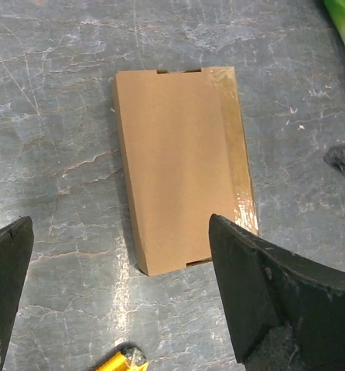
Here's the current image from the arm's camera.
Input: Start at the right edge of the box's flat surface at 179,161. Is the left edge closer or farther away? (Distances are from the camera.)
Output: Closer.
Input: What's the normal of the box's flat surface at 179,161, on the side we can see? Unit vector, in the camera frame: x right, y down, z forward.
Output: x=0.39, y=-0.05, z=-0.92
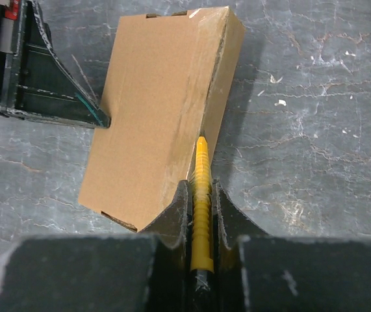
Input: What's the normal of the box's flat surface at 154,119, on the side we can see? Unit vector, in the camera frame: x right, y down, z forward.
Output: x=-0.59, y=-0.06, z=-0.80
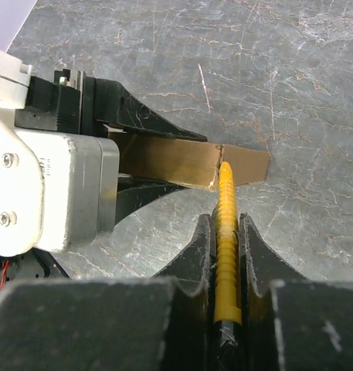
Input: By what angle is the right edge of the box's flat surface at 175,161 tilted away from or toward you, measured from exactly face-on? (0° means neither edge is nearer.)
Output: 31 degrees toward me.
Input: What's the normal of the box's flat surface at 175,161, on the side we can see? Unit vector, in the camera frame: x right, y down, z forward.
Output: x=-0.52, y=-0.05, z=-0.85
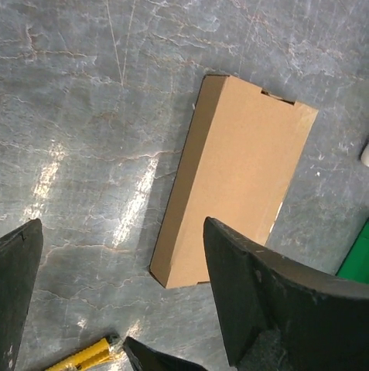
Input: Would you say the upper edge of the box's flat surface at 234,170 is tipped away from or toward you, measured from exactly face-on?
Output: Toward me.
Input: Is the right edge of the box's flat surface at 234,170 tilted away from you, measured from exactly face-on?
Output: Yes.
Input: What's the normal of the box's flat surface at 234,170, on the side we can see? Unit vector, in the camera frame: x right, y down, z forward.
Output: x=0.58, y=0.32, z=-0.75
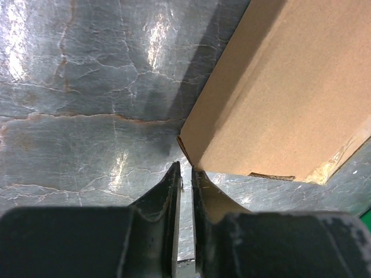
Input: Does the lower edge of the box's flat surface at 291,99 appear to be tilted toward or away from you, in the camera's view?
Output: Away from me.
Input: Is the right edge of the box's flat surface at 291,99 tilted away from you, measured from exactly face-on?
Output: Yes.
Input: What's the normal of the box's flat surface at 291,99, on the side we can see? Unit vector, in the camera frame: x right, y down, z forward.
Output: x=0.28, y=0.57, z=-0.77
